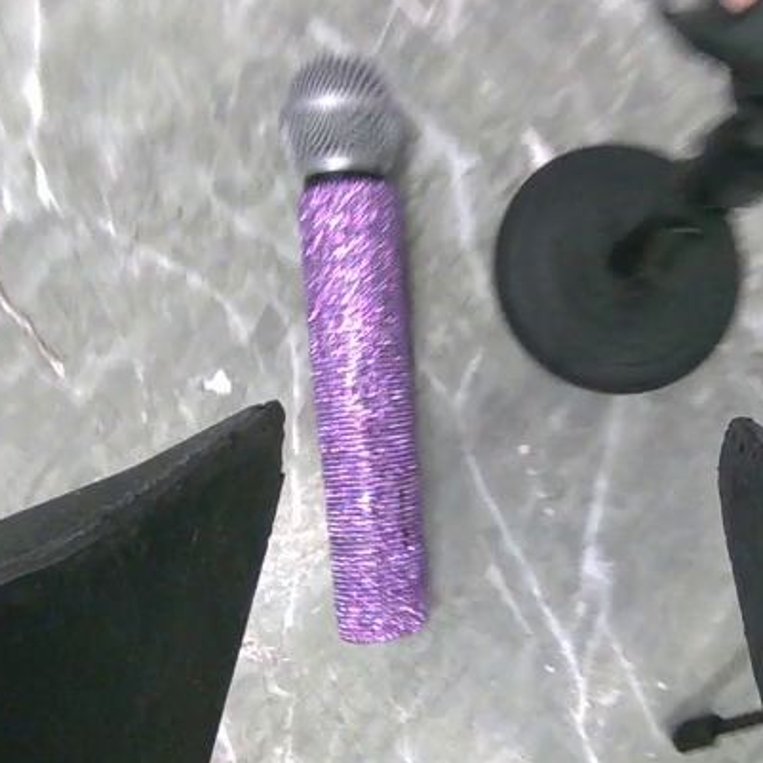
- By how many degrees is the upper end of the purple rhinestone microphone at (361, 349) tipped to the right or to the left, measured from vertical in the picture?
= to the left by 5 degrees
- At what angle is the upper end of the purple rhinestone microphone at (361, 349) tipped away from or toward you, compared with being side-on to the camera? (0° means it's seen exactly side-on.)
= away from me by 4 degrees
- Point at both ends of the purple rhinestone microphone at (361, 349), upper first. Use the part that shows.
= (337, 57) and (386, 641)
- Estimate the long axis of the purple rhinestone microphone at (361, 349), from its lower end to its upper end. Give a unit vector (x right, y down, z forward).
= (-0.09, -1.00, 0.02)
